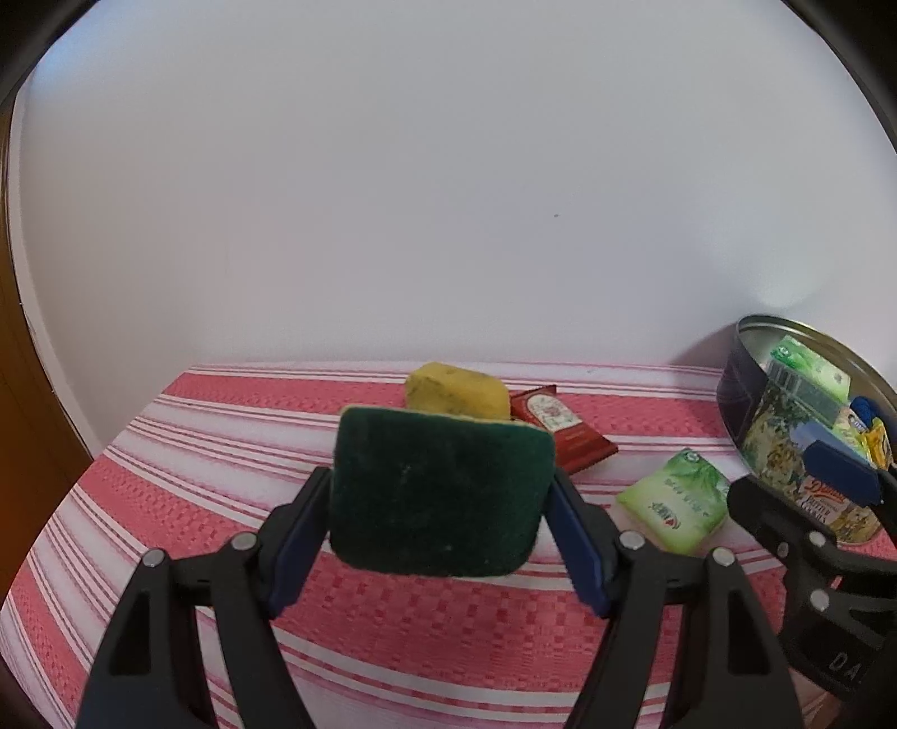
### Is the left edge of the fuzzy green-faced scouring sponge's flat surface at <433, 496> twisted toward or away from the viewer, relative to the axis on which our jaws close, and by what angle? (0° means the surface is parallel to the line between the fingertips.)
Toward by 4 deg.

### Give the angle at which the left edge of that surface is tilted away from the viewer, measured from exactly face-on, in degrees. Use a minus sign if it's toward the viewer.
-4

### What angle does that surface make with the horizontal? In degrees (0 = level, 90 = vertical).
56 deg.

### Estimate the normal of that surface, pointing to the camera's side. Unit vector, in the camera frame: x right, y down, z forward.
(0.11, -0.09, -0.99)

